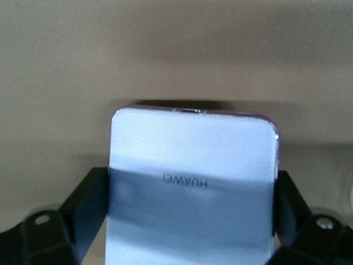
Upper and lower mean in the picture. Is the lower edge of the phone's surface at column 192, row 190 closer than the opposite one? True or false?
False

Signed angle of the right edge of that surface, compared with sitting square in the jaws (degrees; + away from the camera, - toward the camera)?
-10

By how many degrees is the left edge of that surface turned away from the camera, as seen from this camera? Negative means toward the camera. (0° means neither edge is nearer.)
14

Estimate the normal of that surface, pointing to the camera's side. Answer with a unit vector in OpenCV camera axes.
(-0.28, 0.15, -0.95)

